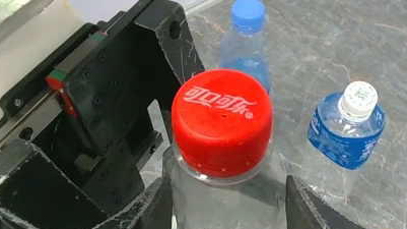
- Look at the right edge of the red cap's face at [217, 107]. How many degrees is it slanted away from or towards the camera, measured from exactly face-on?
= 5° towards
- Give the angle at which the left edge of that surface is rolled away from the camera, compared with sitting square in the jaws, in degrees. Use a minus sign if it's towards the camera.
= 2
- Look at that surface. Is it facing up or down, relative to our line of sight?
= up
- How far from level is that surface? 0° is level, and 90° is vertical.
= 4°
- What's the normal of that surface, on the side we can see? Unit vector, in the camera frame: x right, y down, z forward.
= [-0.10, -0.57, -0.81]
